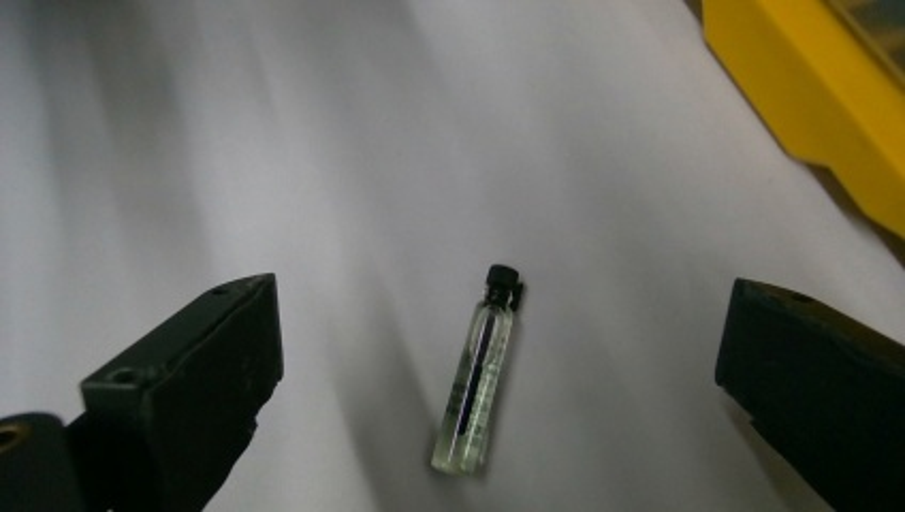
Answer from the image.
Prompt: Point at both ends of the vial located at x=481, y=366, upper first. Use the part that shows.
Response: x=508, y=267 and x=451, y=474

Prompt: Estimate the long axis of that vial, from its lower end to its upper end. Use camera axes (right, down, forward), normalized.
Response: [0.29, -0.90, 0.32]

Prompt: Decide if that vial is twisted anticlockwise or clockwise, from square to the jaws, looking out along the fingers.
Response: Clockwise

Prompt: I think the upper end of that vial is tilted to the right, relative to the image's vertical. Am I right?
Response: Yes

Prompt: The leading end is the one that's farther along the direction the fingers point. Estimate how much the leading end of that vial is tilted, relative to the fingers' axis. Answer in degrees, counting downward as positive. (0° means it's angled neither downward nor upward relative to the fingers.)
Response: -53

